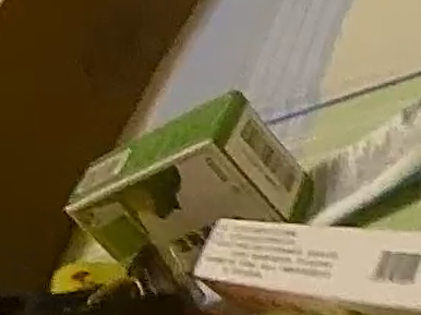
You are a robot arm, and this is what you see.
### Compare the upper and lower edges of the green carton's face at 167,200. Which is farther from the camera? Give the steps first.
Normal (right, down, forward): (-0.38, 0.68, -0.63)
Result: The lower edge

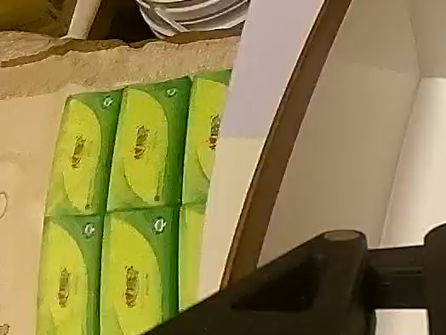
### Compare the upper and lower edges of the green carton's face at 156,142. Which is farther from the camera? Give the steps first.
Normal (right, down, forward): (-0.40, -0.48, -0.78)
Result: The upper edge

